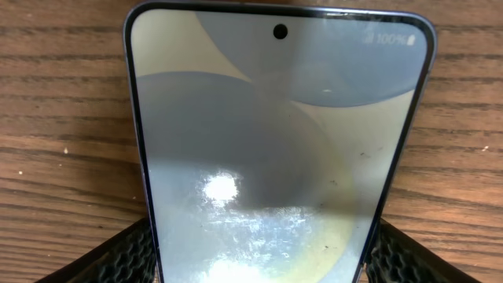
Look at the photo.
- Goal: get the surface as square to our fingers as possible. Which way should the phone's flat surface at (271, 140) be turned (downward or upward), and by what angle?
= Turn it downward by 2 degrees.
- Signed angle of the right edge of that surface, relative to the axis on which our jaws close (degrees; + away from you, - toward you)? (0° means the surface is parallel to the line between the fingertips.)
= -1
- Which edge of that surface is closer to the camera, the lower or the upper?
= The upper edge.
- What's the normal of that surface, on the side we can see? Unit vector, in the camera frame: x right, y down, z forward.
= [-0.03, 0.41, -0.91]
